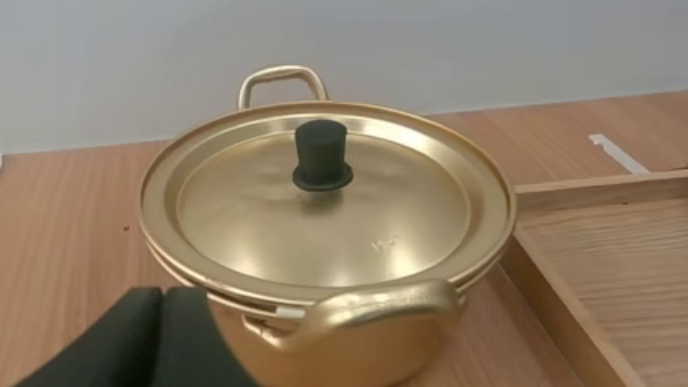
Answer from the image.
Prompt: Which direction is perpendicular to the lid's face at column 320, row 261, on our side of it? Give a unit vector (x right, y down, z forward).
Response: (0.03, -0.83, -0.55)

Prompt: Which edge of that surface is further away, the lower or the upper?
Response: Upper.

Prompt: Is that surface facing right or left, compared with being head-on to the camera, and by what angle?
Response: Right by 1 deg.

